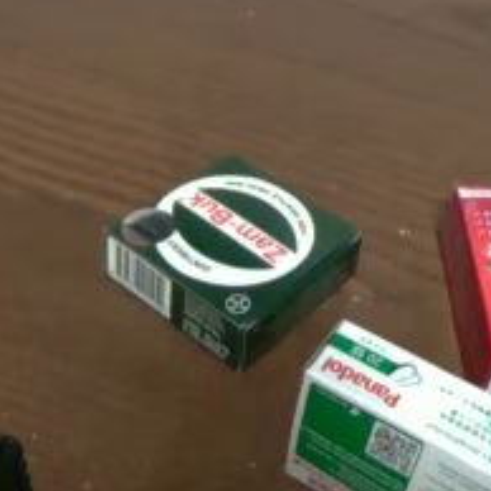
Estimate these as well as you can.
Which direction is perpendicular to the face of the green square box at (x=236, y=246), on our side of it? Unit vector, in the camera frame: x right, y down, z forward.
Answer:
[0.12, -0.69, -0.71]
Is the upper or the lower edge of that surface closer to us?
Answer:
The lower edge.
